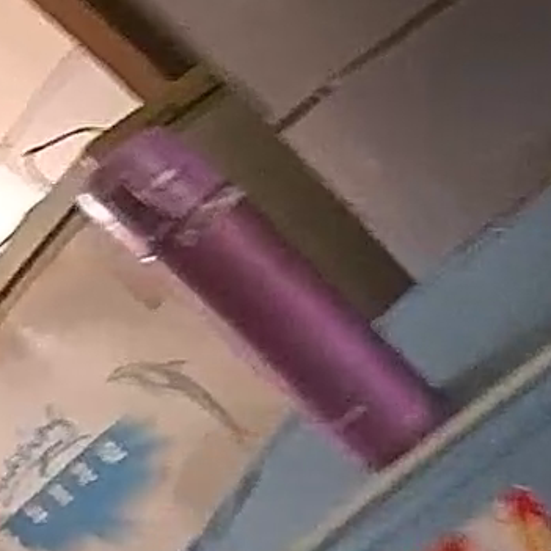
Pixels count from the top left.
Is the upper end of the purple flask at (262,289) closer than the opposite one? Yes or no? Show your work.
Ends: upper (111,137); lower (410,448)
Axis, lower to upper (right, down, forward): [-0.67, -0.73, -0.15]
Result: Yes
